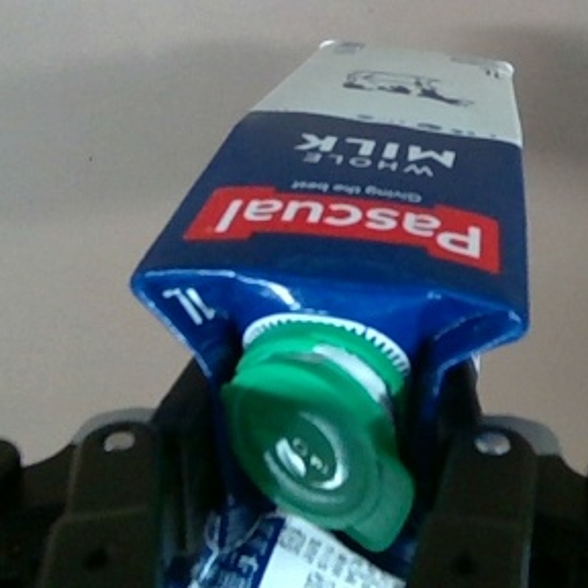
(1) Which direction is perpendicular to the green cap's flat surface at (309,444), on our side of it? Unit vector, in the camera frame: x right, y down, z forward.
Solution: [-0.44, 0.43, -0.79]
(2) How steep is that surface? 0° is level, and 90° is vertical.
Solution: 14 degrees
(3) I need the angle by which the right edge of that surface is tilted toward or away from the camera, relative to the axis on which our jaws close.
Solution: toward the camera by 20 degrees
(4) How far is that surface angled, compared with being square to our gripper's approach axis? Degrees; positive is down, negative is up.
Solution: 9
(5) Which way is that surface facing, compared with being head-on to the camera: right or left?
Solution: left
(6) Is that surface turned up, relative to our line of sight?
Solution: no
